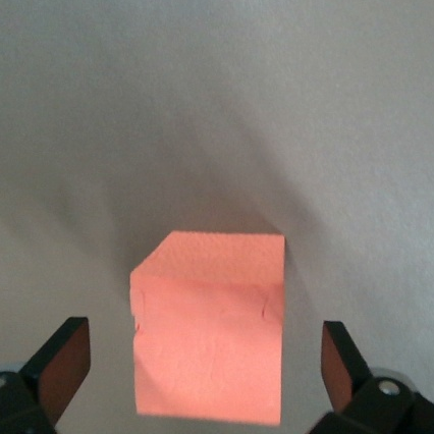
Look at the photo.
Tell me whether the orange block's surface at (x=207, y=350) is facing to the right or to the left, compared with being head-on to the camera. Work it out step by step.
Normal (right, down, forward): x=-0.17, y=0.18, z=-0.97
Result: left

